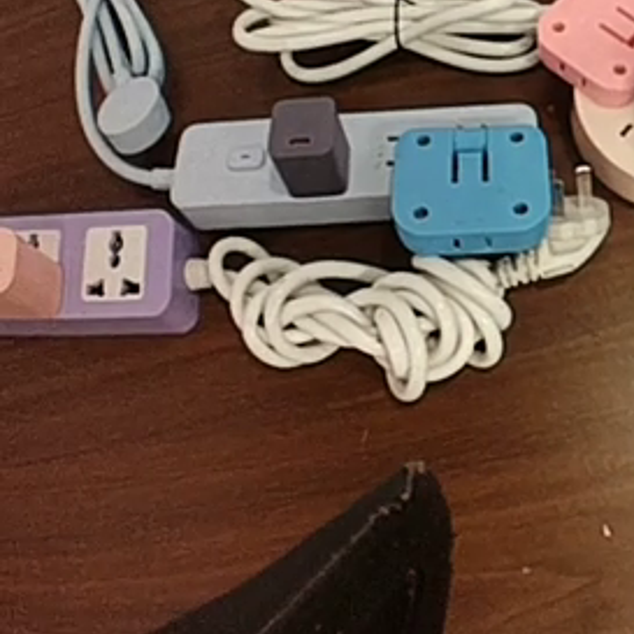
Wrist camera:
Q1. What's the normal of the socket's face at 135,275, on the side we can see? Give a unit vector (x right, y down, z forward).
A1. x=-0.27, y=-0.21, z=-0.94

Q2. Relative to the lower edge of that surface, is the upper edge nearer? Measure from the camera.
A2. no

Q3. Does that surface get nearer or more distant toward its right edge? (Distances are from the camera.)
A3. nearer

